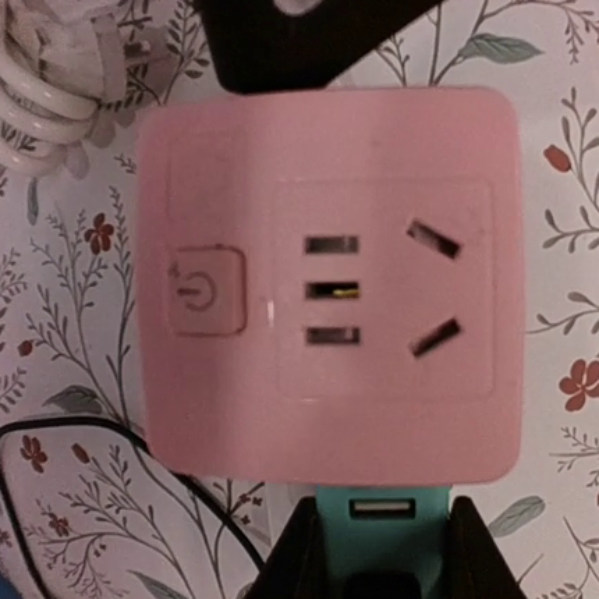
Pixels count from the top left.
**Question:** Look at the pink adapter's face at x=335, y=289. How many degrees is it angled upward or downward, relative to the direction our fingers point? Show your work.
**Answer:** Normal (right, down, forward): x=-0.22, y=0.08, z=-0.97
Fingers: x=0.16, y=-0.46, z=0.87
Result: upward by 23°

